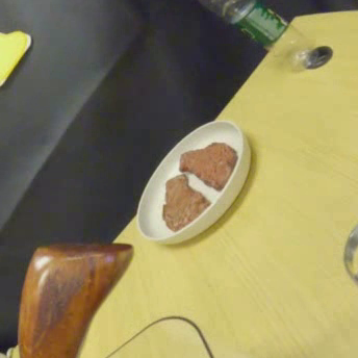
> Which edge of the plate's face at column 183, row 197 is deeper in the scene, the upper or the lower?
the upper edge
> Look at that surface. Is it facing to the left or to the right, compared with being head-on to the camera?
to the left
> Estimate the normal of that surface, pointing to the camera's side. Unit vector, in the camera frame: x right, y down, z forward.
(-0.74, -0.51, -0.45)
